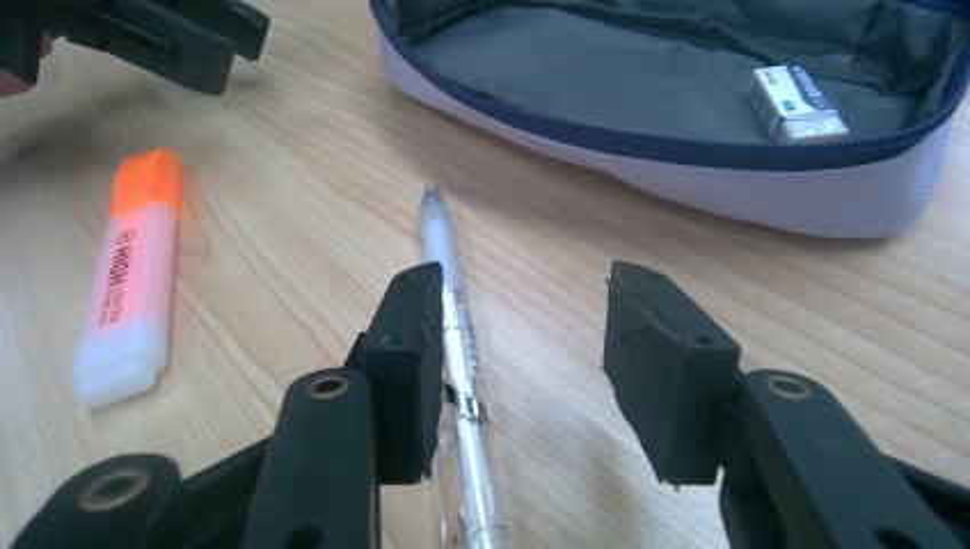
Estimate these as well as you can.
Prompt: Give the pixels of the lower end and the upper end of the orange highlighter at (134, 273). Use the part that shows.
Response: (114, 406) and (154, 146)

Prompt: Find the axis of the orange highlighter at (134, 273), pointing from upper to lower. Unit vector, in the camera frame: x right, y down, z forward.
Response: (0.33, 0.72, -0.62)

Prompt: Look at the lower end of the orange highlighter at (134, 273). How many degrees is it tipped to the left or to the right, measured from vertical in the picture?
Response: to the left by 9°

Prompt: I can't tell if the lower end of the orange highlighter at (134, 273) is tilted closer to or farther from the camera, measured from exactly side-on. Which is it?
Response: closer to the camera

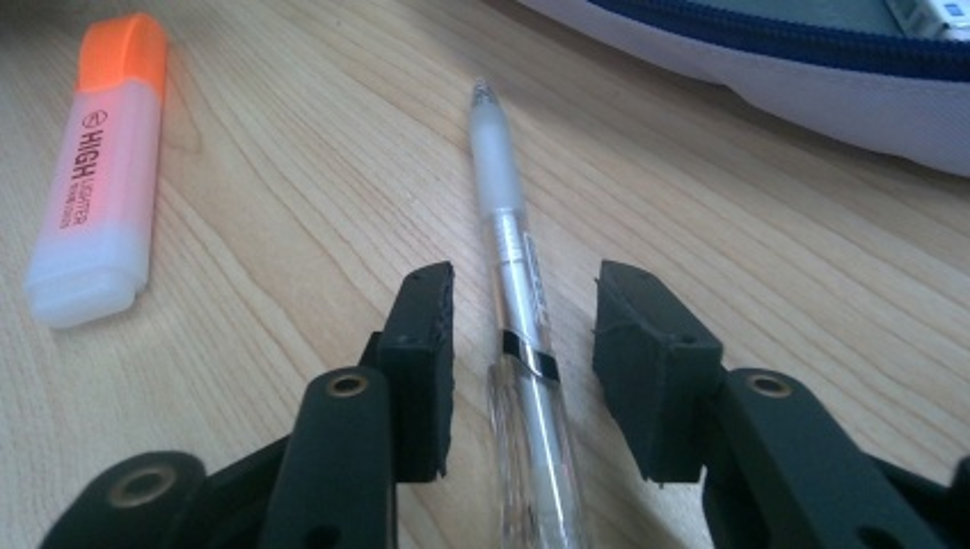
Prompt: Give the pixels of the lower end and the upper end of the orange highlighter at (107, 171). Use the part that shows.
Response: (81, 327) and (135, 10)

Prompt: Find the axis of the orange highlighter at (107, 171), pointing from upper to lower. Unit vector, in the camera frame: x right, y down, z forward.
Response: (0.28, 0.81, -0.52)

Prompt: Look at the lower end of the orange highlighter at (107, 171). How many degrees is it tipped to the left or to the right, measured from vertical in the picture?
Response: to the left by 10°

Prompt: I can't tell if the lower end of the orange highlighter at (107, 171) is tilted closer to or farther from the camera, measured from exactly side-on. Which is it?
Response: closer to the camera

